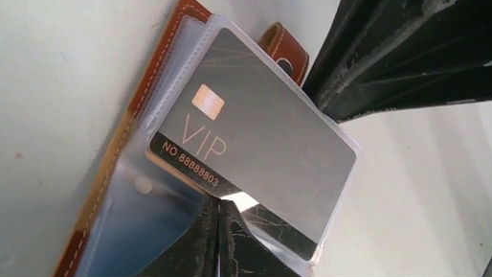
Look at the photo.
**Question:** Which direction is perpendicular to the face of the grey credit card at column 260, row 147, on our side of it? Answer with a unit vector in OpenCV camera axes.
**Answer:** (0.57, -0.08, -0.81)

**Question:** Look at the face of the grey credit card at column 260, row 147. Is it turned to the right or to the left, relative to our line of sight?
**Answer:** Right.

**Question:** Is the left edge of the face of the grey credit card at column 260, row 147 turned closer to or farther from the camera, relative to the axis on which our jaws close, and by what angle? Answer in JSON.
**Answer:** {"direction": "closer", "degrees": 32}

